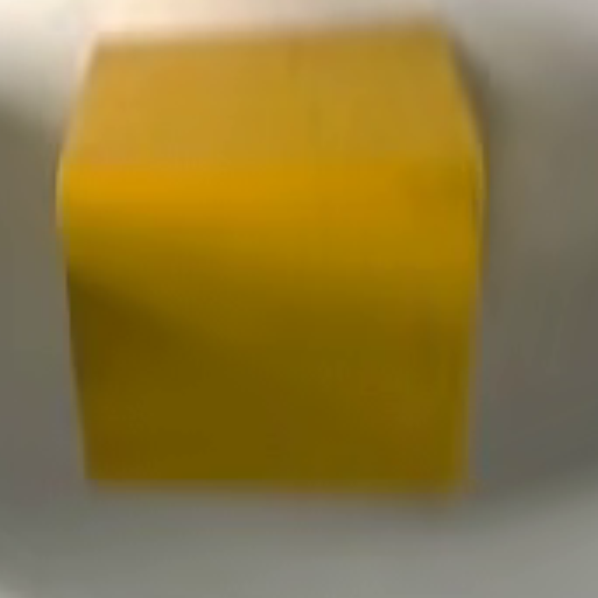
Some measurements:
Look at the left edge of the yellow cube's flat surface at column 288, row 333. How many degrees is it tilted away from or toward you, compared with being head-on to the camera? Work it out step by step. Normal (right, down, forward): (0.02, 0.47, -0.88)
Result: 1 degree toward
